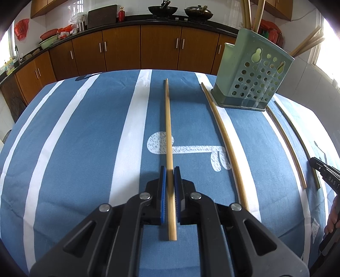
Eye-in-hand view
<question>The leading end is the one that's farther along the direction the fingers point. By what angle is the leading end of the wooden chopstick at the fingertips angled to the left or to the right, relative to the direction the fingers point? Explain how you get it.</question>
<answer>Ends: upper (166, 78); lower (172, 240)
Axis, lower to upper (right, down, forward): x=-0.03, y=-0.78, z=0.63
Fingers: x=-0.01, y=-0.26, z=0.97
Result: To the left by 2 degrees.</answer>
